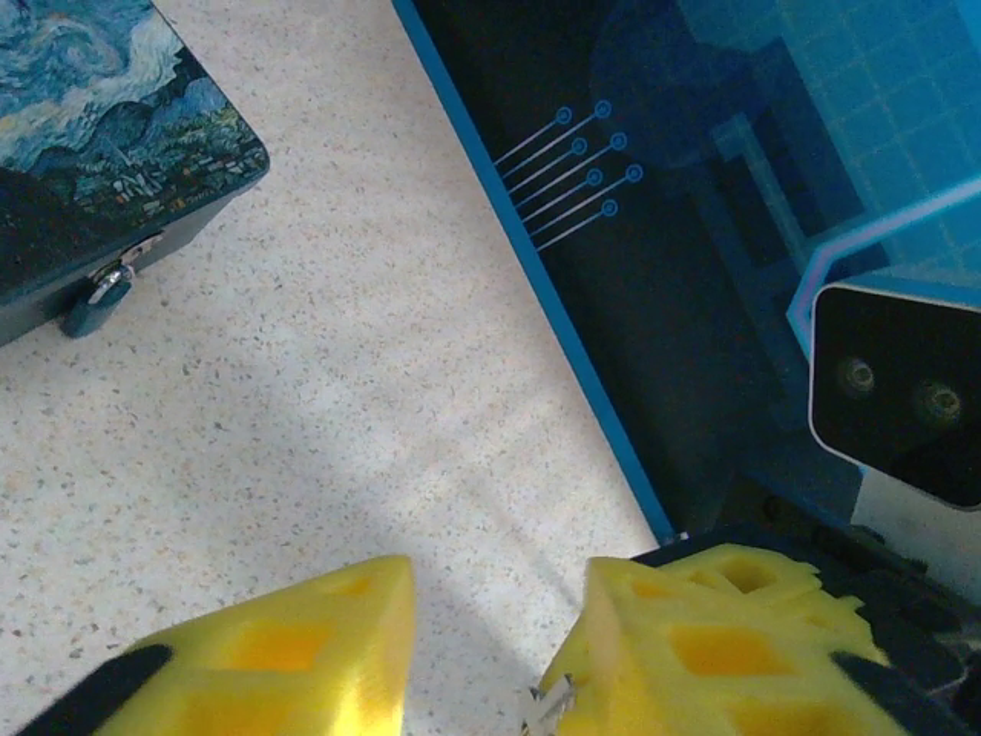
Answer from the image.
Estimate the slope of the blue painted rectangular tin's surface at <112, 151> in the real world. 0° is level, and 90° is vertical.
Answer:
1 degree
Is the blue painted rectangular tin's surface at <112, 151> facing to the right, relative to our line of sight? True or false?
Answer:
true
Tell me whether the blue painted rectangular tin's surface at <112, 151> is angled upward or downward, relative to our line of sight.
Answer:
up
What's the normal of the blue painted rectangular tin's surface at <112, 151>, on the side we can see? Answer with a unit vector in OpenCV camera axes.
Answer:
(0.76, -0.36, -0.54)
